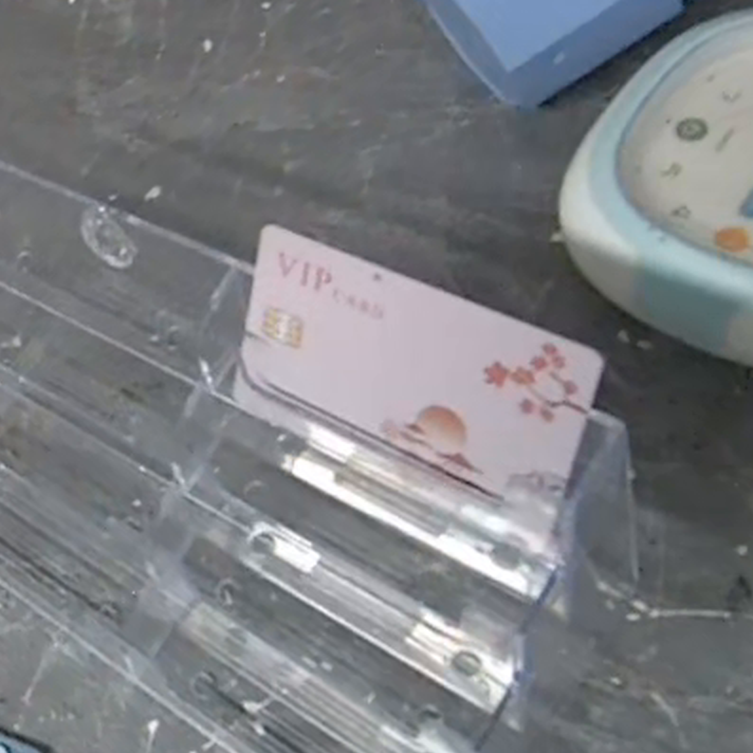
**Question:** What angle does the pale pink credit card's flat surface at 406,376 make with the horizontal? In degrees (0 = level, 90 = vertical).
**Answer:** 51 degrees

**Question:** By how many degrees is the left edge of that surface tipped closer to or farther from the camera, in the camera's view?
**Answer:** 30 degrees farther

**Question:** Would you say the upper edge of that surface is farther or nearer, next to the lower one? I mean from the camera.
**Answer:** nearer

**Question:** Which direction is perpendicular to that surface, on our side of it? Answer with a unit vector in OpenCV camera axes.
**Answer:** [-0.48, 0.34, -0.80]

